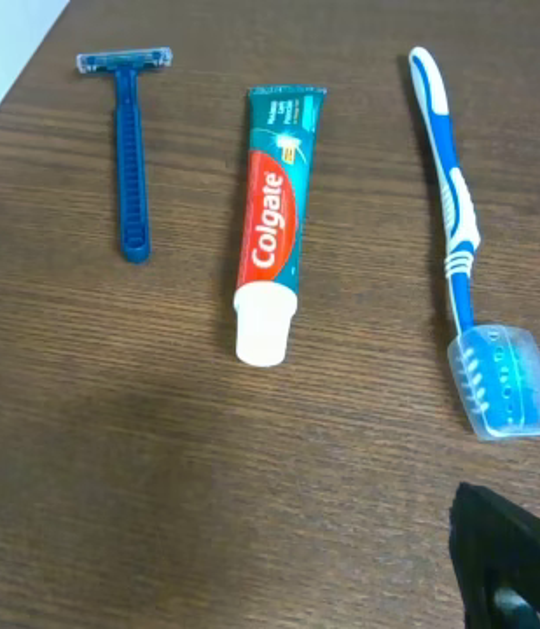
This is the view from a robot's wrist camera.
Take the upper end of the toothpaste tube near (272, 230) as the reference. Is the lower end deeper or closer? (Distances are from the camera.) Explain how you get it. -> Ends: lower (256, 366); upper (290, 85)
Axis, upper to lower (right, down, forward): x=-0.09, y=0.83, z=-0.55
Result: Closer.
